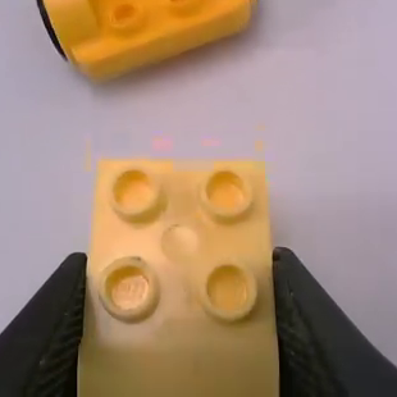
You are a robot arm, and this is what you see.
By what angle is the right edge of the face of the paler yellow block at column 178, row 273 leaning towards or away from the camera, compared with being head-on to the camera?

towards the camera by 3°

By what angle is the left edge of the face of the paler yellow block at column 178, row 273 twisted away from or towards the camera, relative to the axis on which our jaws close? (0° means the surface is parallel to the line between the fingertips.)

away from the camera by 3°

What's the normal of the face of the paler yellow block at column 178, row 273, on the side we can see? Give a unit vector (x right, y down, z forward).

x=-0.02, y=-0.26, z=-0.96

